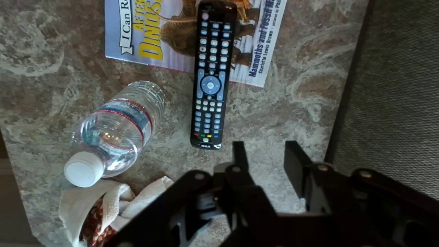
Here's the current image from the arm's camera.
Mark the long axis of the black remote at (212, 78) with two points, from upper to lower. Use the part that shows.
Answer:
(219, 0) and (206, 149)
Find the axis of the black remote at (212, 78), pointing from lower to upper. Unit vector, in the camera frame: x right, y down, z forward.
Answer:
(0.10, -0.91, -0.41)
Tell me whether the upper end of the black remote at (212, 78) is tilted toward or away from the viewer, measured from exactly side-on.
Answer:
Toward the viewer.
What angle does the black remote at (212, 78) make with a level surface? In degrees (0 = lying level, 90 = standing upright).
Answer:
0 degrees.
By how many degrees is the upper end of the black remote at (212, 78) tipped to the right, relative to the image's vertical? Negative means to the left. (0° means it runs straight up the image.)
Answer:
5
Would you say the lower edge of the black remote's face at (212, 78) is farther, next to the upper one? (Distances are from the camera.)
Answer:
Yes.
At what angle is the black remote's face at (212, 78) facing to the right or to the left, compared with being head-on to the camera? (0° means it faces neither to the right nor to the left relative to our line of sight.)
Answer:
To the left by 5 degrees.
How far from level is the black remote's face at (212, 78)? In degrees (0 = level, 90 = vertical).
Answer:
1 degree.
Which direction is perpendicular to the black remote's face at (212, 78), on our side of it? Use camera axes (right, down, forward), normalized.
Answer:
(-0.05, 0.41, -0.91)
